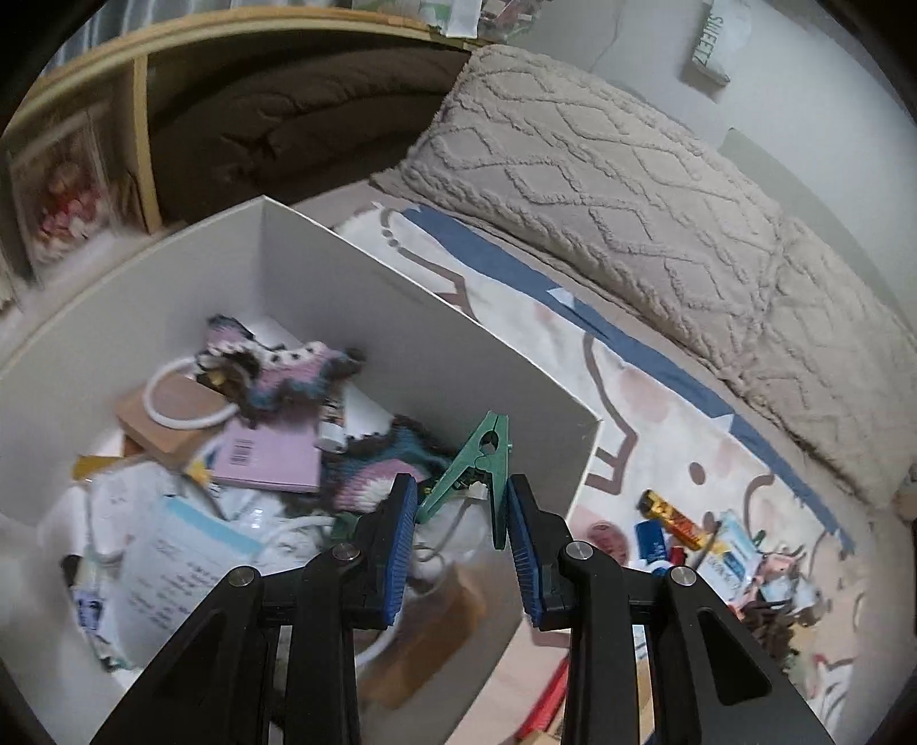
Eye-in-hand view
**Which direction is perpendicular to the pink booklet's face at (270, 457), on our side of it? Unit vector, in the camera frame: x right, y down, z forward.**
x=0.28, y=-0.79, z=-0.54

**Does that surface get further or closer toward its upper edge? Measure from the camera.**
further

